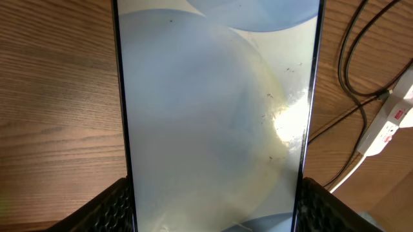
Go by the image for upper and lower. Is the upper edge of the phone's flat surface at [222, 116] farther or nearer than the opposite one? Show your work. Normal (right, down, forward): x=0.03, y=0.28, z=-0.96
Result: nearer
